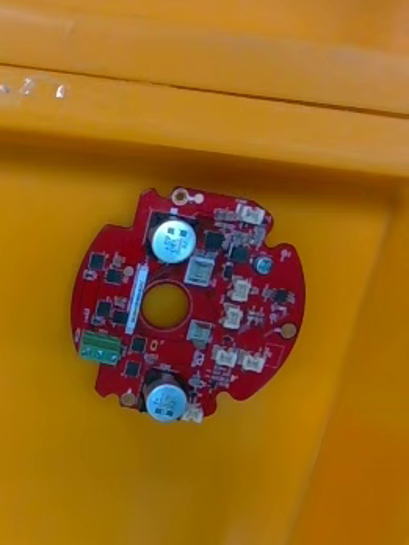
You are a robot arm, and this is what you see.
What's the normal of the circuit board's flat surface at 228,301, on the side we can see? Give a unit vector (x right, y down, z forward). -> (0.17, 0.18, -0.97)
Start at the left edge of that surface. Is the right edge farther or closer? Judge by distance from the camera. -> Farther
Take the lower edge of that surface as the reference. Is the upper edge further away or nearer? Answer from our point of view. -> Nearer
